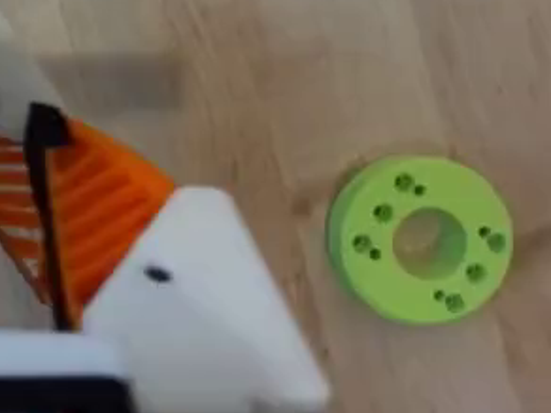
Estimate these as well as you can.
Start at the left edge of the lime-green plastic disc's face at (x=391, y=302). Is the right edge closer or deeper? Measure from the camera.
Deeper.
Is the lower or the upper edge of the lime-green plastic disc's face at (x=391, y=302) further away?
The lower edge.
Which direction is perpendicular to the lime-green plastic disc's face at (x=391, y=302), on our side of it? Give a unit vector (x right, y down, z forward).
x=0.38, y=0.19, z=-0.90
